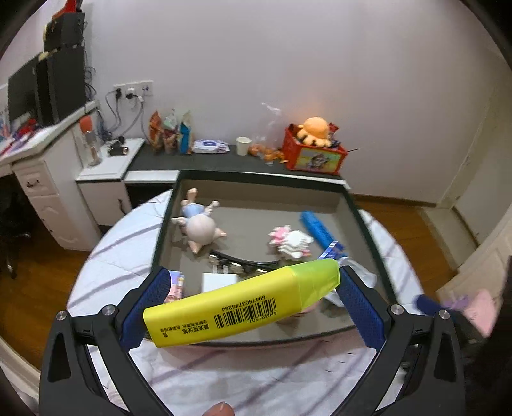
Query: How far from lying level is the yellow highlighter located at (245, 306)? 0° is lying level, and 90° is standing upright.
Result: 6 degrees
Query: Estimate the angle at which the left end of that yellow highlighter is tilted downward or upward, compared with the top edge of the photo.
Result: down by 18 degrees
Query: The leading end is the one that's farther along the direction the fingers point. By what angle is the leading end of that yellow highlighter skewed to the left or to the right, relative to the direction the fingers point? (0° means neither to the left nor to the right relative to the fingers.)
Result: right by 72 degrees
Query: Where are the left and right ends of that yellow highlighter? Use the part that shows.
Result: (146, 329) and (339, 268)
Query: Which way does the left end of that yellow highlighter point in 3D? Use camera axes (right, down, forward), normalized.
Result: (-0.93, 0.22, -0.29)
